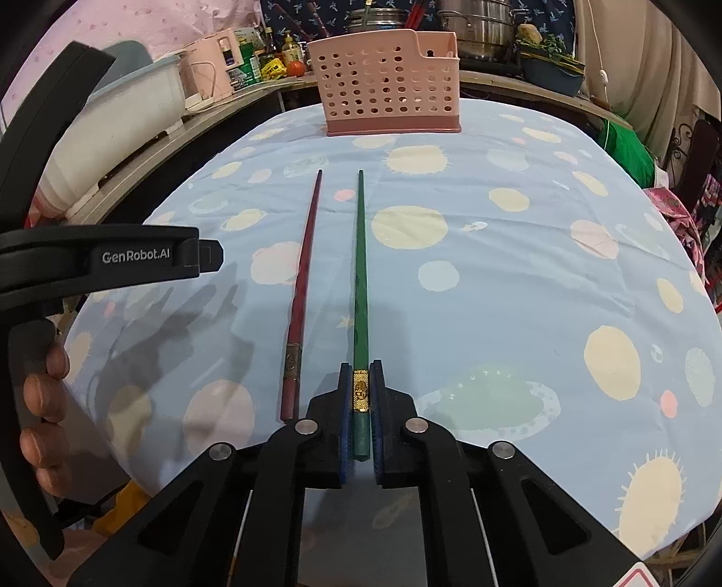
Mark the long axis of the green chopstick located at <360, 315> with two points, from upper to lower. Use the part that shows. <360, 170> and <361, 460>
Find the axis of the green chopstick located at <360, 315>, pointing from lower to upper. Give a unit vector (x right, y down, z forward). [0.00, -0.73, 0.68]
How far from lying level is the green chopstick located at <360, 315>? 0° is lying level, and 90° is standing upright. 4 degrees
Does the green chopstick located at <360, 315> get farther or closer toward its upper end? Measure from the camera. farther
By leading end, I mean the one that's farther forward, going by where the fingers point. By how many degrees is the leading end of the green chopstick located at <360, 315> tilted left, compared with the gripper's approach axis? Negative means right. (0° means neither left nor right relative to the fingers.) 1
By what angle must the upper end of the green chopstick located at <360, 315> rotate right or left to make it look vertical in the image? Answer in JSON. {"turn": "none", "degrees": 0}
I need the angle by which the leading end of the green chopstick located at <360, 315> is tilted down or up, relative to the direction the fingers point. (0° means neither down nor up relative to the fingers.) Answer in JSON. {"direction": "up", "degrees": 34}
